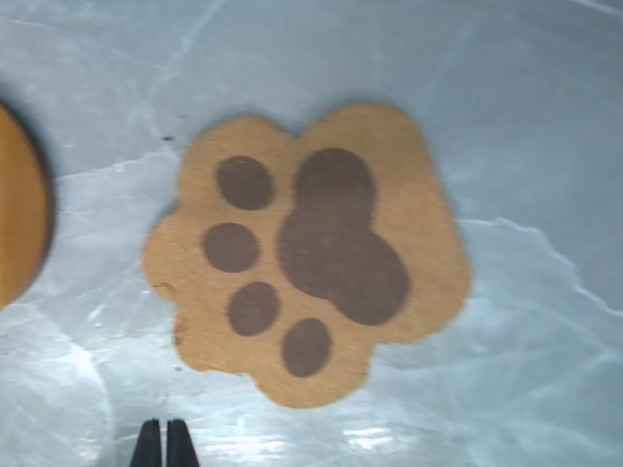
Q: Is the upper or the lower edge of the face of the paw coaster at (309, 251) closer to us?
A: The upper edge
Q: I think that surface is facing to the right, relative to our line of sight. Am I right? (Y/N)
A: Y
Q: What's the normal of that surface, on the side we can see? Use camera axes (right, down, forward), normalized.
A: x=0.18, y=0.15, z=-0.97
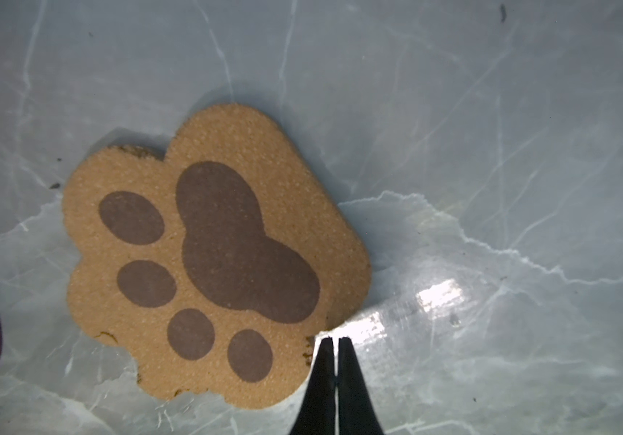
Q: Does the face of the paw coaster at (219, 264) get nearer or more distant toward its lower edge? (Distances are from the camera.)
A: More distant
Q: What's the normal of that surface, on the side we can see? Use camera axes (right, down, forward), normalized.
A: x=-0.16, y=0.28, z=-0.95
